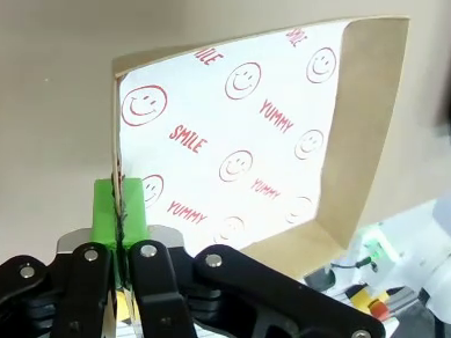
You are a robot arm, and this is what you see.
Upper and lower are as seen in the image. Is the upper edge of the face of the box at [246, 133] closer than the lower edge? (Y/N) Y
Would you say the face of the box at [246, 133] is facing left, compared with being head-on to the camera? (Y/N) N
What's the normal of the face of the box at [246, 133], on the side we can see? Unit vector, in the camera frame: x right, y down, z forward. (0.53, 0.53, -0.66)
